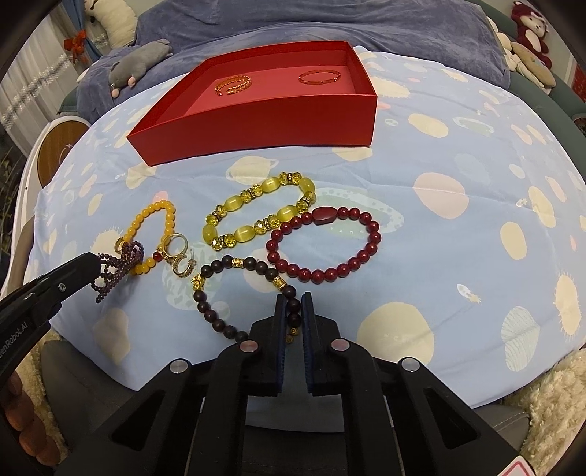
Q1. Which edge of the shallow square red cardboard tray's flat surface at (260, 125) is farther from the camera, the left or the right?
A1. the left edge

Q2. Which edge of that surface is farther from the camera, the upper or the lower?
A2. the lower edge

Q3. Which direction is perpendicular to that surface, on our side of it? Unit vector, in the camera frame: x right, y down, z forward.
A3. x=-0.09, y=0.88, z=-0.46

